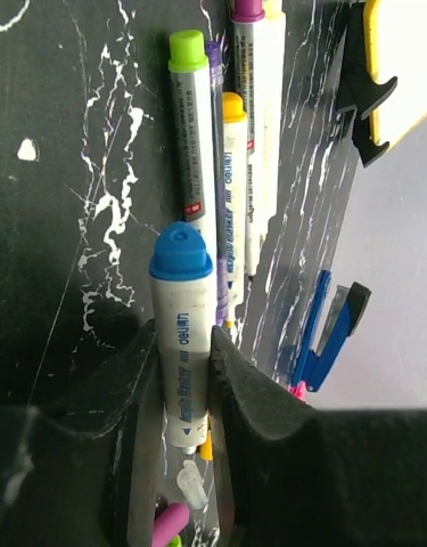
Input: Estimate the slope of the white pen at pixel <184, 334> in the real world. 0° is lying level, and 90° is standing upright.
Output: 1 deg
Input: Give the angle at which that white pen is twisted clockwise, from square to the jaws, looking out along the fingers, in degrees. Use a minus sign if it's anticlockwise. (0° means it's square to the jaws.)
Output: -1
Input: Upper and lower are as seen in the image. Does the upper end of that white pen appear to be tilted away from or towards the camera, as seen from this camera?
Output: Towards
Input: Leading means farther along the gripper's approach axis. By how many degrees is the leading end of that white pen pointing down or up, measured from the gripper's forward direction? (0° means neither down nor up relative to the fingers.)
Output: 75 deg up
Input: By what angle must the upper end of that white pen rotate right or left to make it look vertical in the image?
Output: Turn it 2 deg right
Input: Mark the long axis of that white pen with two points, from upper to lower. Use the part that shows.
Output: <181, 222> and <187, 453>
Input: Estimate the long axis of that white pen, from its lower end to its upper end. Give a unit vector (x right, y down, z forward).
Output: [0.02, -0.83, -0.56]
